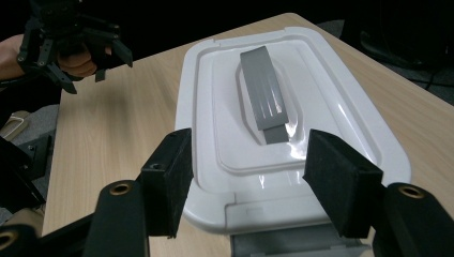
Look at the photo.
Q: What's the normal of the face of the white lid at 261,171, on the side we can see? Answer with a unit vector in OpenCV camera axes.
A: (-0.11, -0.68, -0.72)
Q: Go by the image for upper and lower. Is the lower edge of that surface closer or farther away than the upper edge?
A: closer
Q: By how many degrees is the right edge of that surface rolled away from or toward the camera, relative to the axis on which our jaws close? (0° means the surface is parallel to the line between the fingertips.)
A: toward by 7 degrees
